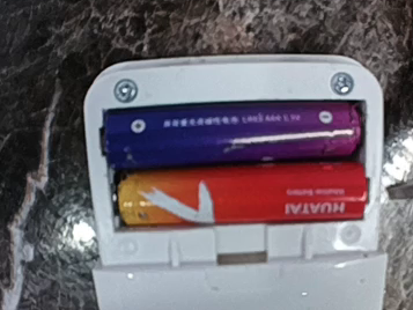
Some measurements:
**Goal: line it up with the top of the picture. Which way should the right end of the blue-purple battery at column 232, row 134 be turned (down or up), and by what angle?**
turn it 3 degrees down

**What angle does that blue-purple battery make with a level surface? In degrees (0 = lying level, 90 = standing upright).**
2 degrees

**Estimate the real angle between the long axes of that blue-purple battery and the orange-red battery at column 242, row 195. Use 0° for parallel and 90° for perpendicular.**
3 degrees

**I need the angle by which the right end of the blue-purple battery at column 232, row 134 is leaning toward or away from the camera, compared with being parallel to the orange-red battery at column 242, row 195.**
3 degrees away

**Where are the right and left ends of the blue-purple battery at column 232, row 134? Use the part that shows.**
column 361, row 129 and column 103, row 143

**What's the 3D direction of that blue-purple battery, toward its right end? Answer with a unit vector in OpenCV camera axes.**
x=1.00, y=-0.06, z=0.00

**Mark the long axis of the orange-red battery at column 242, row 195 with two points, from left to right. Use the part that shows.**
column 118, row 199 and column 367, row 192

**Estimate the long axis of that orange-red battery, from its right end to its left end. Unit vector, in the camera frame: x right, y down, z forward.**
x=-1.00, y=0.03, z=0.05

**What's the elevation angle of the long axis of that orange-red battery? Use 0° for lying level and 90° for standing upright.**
1 degree

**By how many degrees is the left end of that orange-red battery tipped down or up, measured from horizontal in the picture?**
2 degrees down

